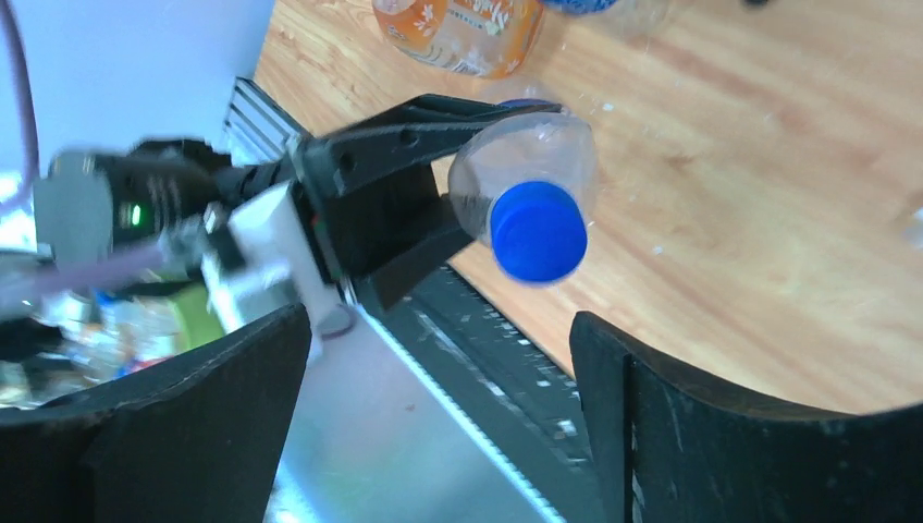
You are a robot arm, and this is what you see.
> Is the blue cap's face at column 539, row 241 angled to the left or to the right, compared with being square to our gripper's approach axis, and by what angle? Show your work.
Normal (right, down, forward): x=-0.07, y=0.39, z=-0.92
Fingers: x=0.00, y=-0.77, z=0.64
Result: left by 4 degrees
